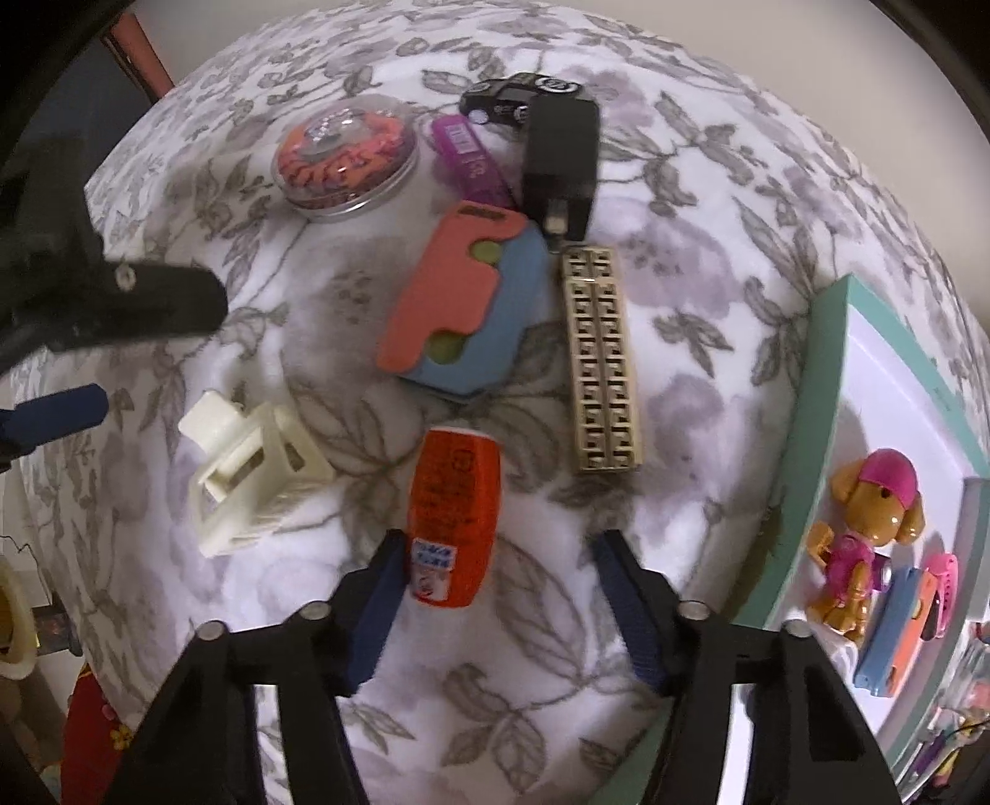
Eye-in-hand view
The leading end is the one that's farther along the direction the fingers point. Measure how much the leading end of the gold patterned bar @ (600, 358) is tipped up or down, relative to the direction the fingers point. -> 67 degrees up
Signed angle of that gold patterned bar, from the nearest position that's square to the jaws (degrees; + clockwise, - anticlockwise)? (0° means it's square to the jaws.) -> -3
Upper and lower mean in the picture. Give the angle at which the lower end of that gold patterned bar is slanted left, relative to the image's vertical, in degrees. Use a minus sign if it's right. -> -7
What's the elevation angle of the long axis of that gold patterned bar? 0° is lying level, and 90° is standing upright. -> 0 degrees
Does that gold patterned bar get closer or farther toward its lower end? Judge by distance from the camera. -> Closer
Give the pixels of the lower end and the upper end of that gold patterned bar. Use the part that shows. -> (610, 472) and (584, 244)
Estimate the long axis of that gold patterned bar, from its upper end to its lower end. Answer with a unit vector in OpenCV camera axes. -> x=0.04, y=0.97, z=-0.22
